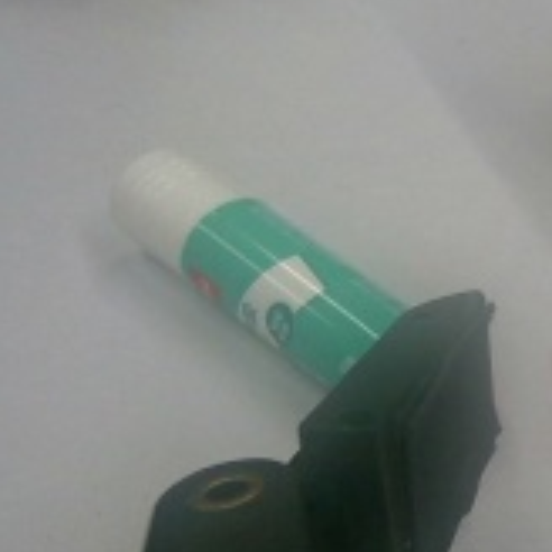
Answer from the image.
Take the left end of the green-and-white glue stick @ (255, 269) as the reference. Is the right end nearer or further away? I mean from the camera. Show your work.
Ends: right (367, 352); left (126, 172)
Axis, left to right (right, down, forward): [0.62, 0.51, -0.60]
Result: nearer
